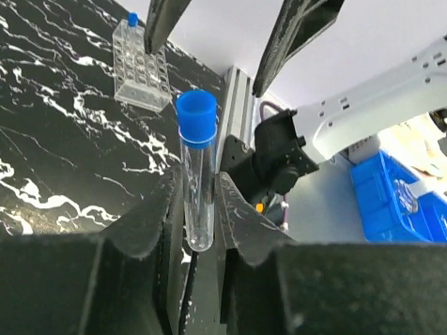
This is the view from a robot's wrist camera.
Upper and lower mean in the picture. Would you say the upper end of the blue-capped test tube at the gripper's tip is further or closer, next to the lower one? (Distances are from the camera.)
closer
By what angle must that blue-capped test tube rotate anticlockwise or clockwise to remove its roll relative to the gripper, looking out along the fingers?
turn it clockwise by 1 deg
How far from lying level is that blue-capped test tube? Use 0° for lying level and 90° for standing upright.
52 deg
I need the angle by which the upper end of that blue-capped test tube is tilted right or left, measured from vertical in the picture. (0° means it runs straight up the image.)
left by 1 deg
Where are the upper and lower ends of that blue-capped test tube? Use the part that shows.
(198, 90) and (201, 251)
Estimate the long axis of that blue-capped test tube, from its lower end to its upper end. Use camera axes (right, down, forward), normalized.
(0.03, -0.70, -0.72)
